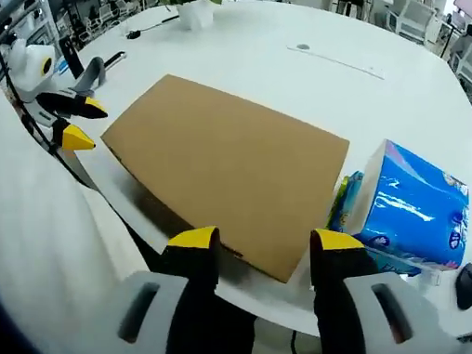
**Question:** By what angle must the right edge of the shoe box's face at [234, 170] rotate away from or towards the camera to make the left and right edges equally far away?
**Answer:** Turn it 9 deg away from the camera.

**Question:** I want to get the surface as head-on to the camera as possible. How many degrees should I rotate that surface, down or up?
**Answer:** Turn it 26 deg down.

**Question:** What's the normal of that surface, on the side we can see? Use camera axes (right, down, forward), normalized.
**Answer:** [-0.14, -0.40, -0.90]

